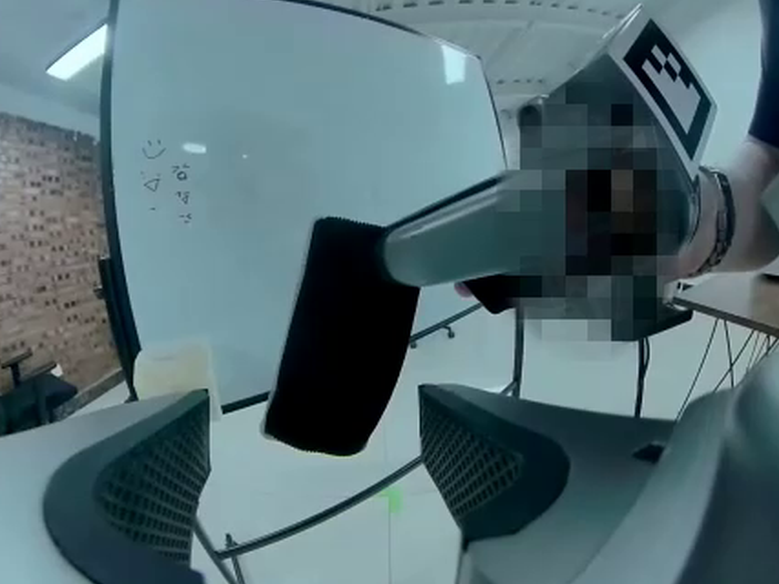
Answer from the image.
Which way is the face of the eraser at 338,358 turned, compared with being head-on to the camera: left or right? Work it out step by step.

Normal (right, down, forward): x=0.31, y=0.14, z=-0.94
Result: Right.

